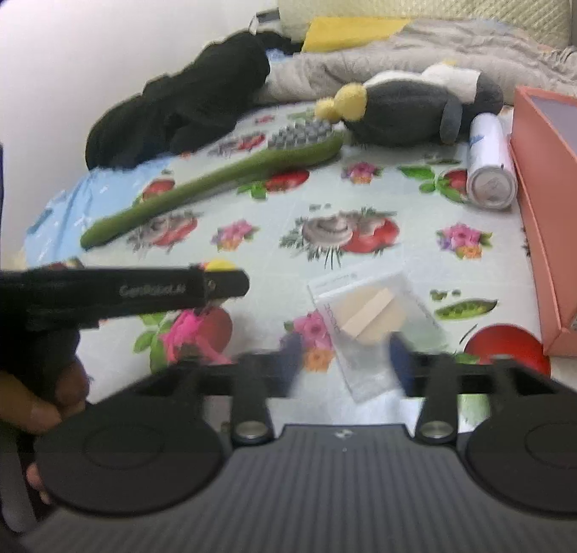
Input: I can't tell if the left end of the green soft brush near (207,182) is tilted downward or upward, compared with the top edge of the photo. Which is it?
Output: down
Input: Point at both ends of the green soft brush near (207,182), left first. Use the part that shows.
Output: (82,247) and (342,134)
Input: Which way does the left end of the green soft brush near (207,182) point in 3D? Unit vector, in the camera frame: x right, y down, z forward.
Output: [-0.93, 0.37, 0.02]
